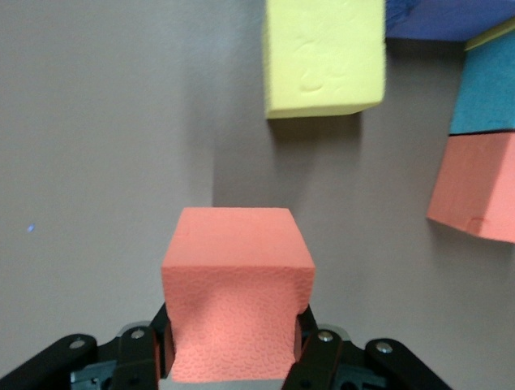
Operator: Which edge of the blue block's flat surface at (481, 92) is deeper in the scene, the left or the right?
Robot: the left edge
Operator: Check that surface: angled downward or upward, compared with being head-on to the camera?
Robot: upward
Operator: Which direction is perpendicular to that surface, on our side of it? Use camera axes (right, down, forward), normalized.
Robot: (-0.99, -0.14, -0.04)
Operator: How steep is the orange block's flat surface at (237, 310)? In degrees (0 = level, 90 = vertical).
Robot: 10°
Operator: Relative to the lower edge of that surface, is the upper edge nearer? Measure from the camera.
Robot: yes
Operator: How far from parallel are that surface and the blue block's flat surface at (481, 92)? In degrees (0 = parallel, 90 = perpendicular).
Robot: 86°
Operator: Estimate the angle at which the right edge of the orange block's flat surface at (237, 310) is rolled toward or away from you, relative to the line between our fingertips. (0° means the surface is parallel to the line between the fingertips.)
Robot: 4° away from me
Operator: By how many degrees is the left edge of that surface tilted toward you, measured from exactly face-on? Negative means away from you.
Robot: 1
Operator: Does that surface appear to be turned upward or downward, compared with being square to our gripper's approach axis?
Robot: downward
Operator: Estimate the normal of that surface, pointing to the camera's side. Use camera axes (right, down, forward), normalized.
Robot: (0.07, 0.31, -0.95)
